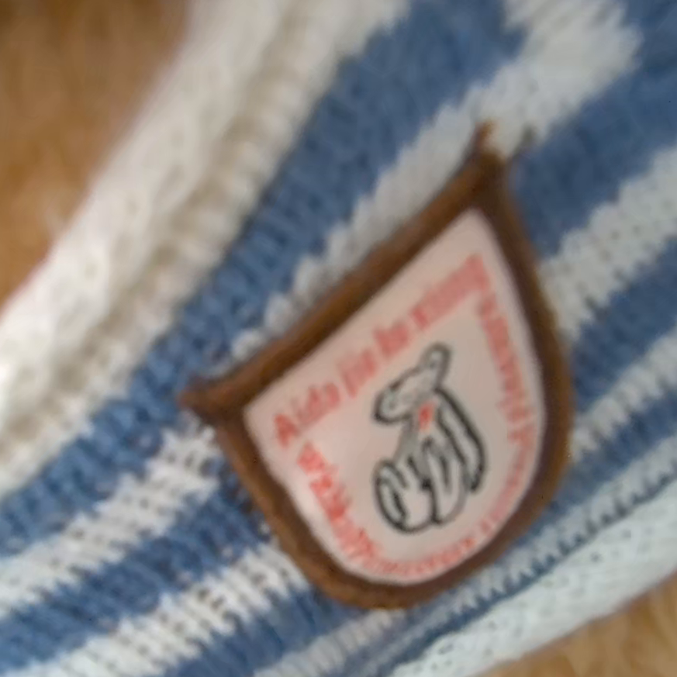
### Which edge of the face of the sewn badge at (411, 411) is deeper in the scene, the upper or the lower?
The lower edge

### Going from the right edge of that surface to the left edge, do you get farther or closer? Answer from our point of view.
Closer

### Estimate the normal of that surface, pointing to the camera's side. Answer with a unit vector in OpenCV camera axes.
x=0.36, y=0.18, z=-0.92

